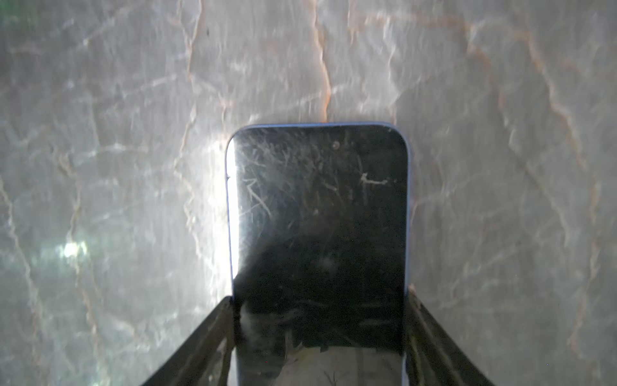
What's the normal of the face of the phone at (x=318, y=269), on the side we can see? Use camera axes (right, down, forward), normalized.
(-0.06, 0.11, -0.99)
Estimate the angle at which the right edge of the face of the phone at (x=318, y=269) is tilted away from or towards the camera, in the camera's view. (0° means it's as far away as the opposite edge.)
1° towards
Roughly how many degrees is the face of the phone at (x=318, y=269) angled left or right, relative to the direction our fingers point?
2° left
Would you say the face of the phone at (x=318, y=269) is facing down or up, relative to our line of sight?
down
